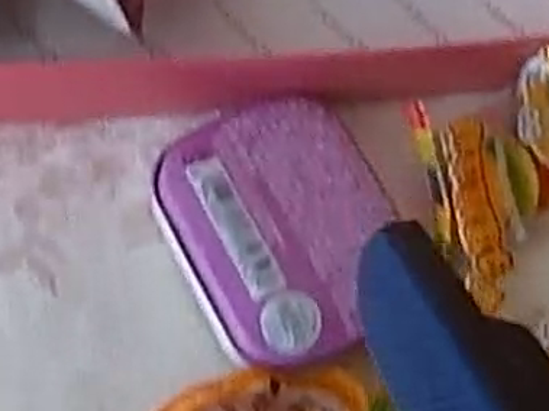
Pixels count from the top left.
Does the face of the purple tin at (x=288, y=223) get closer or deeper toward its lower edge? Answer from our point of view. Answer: closer
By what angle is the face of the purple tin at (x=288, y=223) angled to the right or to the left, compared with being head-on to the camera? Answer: 19 degrees to the right
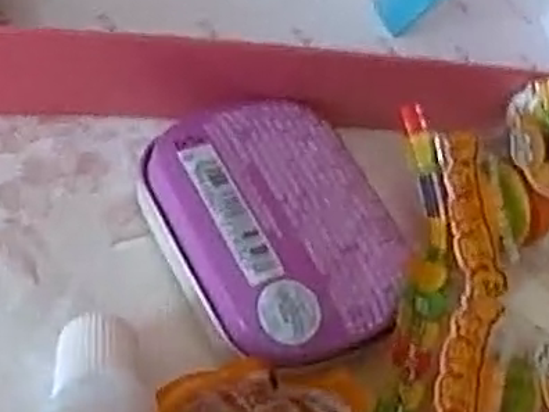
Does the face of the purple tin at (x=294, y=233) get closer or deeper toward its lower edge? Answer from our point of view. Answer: closer
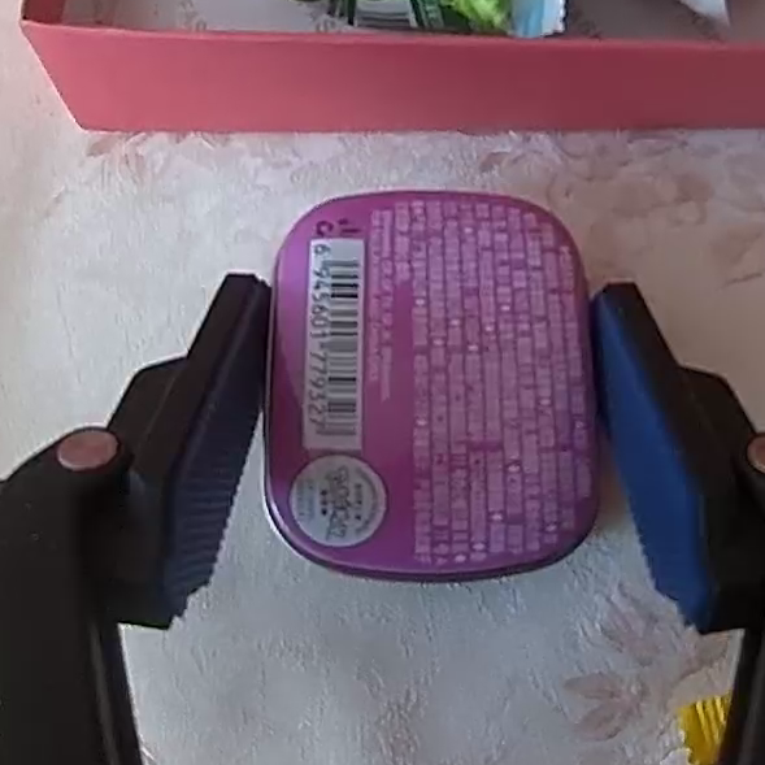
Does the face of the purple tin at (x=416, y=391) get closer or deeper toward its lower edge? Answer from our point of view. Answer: closer
